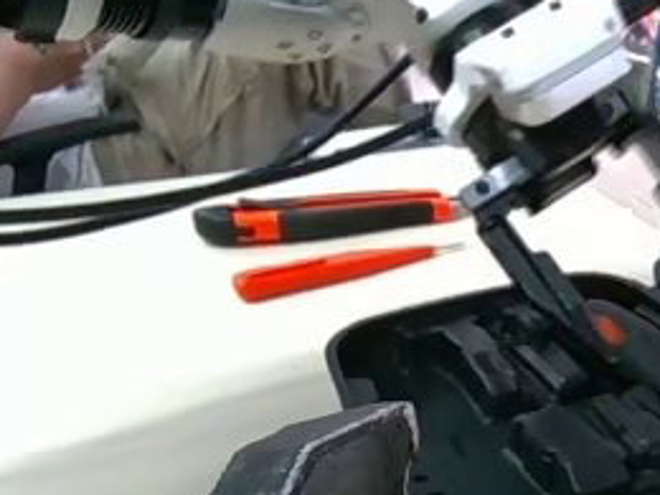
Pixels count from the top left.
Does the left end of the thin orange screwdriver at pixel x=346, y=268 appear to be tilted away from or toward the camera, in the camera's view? Toward
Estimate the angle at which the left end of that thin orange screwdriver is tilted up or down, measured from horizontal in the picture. 11 degrees down
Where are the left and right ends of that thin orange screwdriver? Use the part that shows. x=234, y=289 and x=453, y=247
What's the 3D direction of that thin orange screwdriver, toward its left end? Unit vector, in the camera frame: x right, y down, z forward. [-0.93, 0.19, -0.31]
